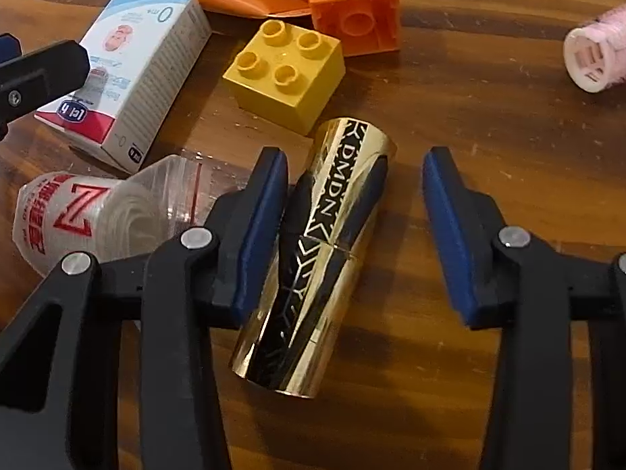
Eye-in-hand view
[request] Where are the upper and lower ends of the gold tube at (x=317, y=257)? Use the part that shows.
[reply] (x=362, y=121) and (x=271, y=389)
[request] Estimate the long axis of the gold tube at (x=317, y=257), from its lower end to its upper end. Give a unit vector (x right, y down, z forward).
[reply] (0.32, -0.93, 0.20)
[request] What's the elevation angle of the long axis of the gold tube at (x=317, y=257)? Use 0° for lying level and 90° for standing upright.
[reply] 0°
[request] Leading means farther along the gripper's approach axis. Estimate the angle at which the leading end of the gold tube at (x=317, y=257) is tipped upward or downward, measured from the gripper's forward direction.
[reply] Upward by 37°
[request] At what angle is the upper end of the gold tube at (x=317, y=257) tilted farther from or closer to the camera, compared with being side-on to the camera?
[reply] Farther from the camera by 10°
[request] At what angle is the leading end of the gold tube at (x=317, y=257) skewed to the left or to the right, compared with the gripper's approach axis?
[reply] To the right by 20°
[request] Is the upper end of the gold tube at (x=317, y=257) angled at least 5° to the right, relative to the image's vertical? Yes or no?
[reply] Yes
